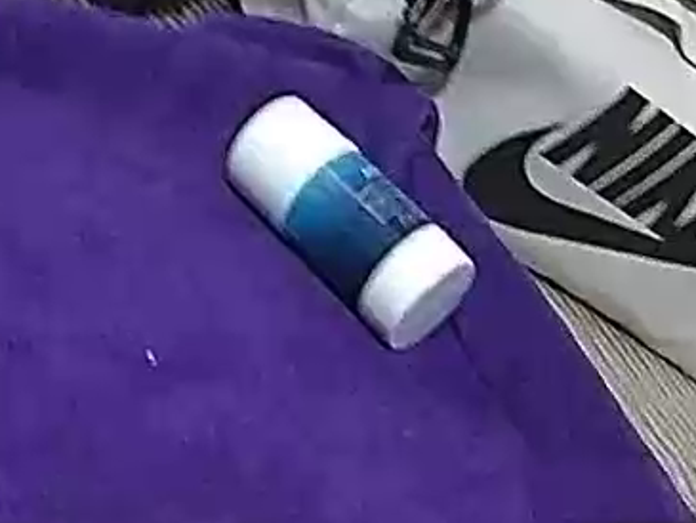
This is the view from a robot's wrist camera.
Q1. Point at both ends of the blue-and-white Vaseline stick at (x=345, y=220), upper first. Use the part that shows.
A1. (x=247, y=119) and (x=438, y=326)

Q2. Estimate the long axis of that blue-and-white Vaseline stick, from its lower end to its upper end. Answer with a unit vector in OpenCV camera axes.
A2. x=-0.64, y=-0.69, z=0.34

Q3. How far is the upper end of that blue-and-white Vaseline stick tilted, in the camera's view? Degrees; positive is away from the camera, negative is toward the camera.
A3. 21

